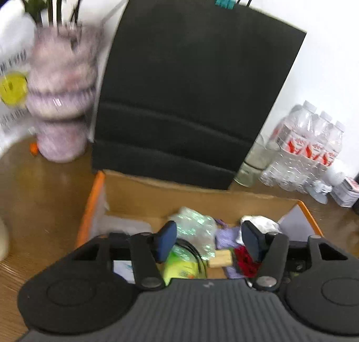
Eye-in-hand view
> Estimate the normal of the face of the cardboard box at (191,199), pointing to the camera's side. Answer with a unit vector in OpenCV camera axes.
[0.08, 0.59, -0.80]
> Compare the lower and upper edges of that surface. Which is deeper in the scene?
Lower.
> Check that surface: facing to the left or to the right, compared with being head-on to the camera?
Right.
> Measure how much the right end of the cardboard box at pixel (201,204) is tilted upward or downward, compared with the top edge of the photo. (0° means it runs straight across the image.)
6 degrees down.
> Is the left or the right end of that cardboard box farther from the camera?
Right.
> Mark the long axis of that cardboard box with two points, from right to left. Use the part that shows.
(323,214) and (80,186)
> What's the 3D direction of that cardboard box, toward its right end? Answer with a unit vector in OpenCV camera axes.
[0.97, 0.16, 0.19]
